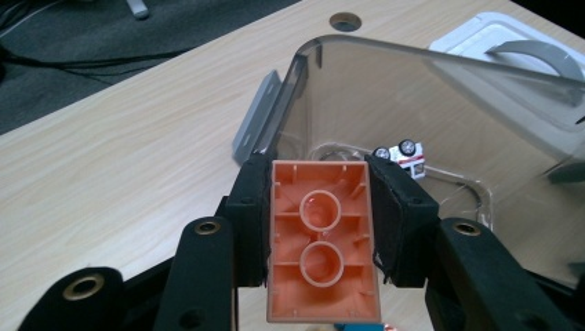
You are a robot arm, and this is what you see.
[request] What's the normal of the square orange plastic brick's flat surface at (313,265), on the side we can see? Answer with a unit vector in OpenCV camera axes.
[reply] [0.07, -0.40, -0.92]
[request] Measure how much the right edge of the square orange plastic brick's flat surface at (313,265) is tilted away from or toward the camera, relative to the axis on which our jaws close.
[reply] away by 4°
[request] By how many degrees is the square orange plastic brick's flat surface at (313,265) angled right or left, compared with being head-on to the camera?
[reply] right by 8°
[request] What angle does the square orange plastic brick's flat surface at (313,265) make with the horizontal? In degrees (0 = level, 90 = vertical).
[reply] 8°
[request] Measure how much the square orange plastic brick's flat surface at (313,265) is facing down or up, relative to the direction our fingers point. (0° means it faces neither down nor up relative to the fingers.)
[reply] up by 41°
